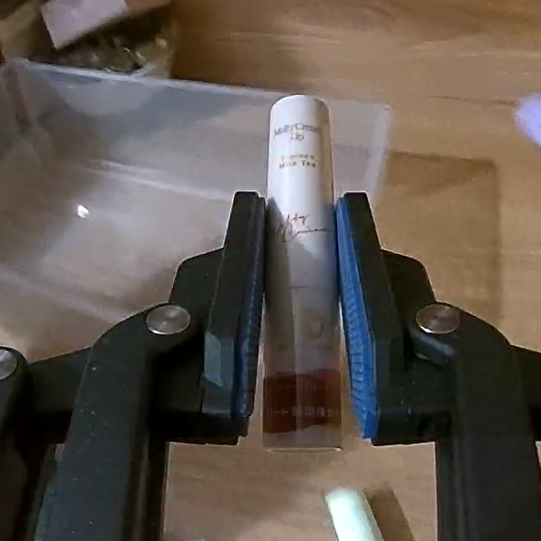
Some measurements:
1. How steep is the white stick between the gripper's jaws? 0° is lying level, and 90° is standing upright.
15 degrees
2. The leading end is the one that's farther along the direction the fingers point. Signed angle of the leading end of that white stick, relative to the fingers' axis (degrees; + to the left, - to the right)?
-1
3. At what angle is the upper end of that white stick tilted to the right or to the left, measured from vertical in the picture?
0 degrees
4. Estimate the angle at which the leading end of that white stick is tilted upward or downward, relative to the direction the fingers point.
up by 32 degrees
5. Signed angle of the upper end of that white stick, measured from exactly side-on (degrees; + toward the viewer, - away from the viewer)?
-26
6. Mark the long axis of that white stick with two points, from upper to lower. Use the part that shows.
(300, 96) and (299, 447)
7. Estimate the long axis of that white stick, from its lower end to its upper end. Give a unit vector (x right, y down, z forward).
x=0.03, y=-0.91, z=0.40
